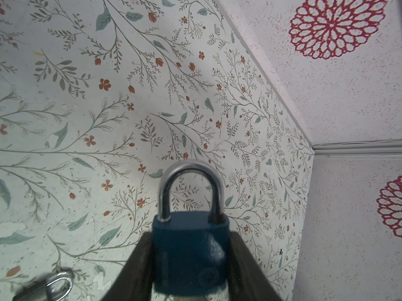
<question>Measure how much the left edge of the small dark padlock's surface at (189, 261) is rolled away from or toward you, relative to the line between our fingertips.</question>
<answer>2° toward</answer>
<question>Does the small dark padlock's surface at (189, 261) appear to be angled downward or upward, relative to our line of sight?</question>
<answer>down</answer>
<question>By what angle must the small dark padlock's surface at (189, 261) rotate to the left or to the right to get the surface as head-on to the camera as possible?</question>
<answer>turn it 3° left</answer>
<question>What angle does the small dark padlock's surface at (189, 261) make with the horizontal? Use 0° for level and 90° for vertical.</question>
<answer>36°</answer>
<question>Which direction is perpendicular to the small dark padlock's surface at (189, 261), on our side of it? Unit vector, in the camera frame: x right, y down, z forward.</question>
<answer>(0.10, 0.20, -0.97)</answer>
